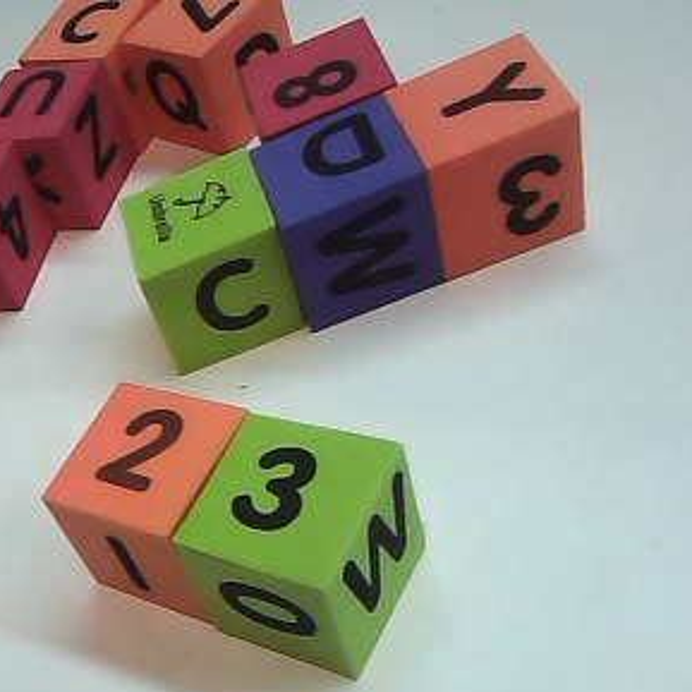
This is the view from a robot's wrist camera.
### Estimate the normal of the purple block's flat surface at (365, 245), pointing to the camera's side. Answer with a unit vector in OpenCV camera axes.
[0.27, 0.64, -0.72]

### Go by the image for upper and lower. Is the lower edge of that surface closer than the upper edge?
no

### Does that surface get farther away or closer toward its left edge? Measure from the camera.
closer

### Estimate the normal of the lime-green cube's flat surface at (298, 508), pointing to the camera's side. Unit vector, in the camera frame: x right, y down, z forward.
[-0.18, -0.68, -0.71]

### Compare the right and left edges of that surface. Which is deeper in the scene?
left

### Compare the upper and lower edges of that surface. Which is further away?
upper

